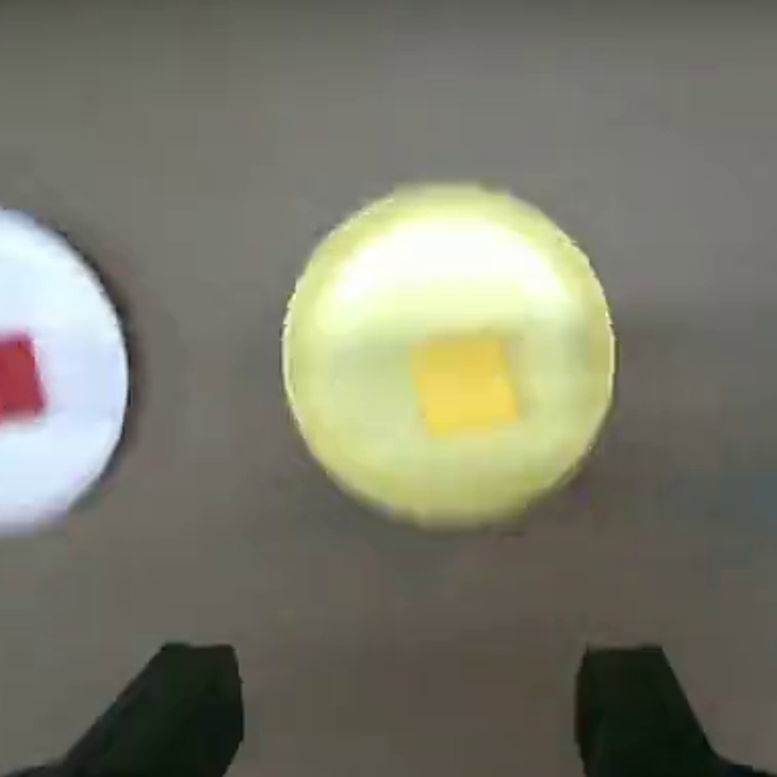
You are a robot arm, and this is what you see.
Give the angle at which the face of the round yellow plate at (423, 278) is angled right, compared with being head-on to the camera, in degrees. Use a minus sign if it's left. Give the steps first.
Normal (right, down, forward): (-0.09, 0.10, -0.99)
Result: -3
